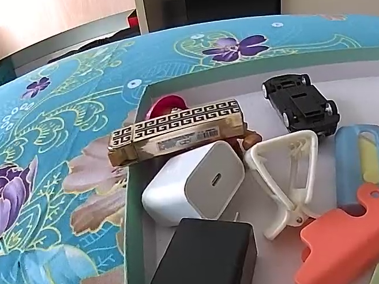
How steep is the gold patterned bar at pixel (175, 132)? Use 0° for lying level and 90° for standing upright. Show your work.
Ends: right (243, 113); left (108, 154)
Axis, left to right (right, down, forward): x=0.96, y=-0.27, z=-0.04
Up: x=-0.23, y=-0.78, z=-0.58
Result: 0 degrees

